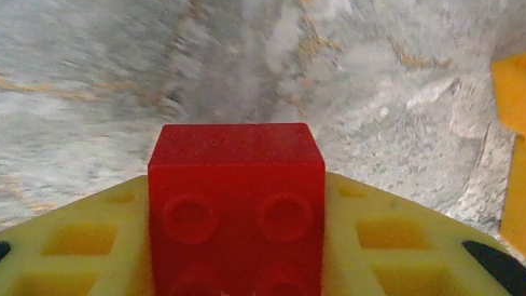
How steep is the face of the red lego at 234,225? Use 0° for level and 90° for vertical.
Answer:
6°
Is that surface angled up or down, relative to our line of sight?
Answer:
down
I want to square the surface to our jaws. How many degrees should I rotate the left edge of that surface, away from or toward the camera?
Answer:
turn it away from the camera by 1°
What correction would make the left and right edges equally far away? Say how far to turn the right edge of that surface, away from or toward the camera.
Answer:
turn it toward the camera by 1°
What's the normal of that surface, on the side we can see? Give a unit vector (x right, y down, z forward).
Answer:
[0.08, 0.30, -0.95]
